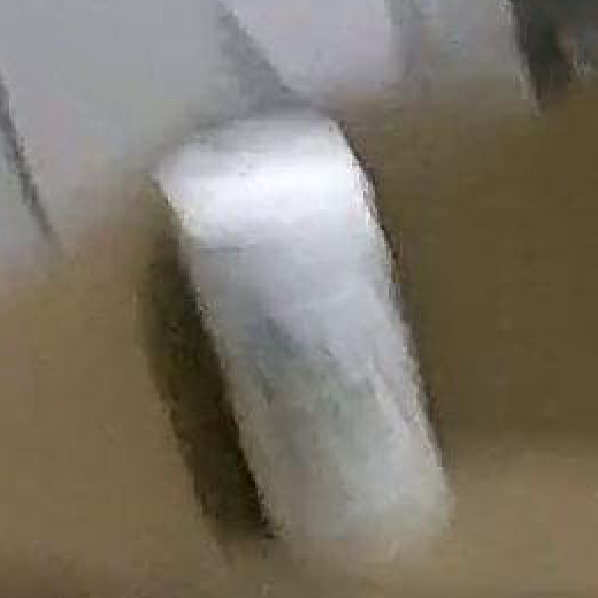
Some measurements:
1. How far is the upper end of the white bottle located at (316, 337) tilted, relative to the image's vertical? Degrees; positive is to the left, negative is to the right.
15
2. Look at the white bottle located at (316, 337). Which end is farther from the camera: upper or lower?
Lower.
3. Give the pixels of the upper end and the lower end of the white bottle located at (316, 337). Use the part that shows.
(258, 119) and (372, 556)
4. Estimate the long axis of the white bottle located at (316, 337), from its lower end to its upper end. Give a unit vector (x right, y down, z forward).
x=-0.24, y=-0.93, z=-0.27
